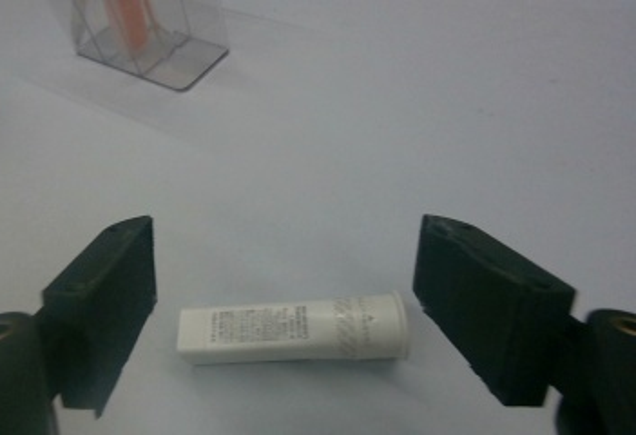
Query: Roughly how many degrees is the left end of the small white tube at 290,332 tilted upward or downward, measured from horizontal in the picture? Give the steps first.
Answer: Ends: left 178,336; right 407,327
Result: Down by 2°
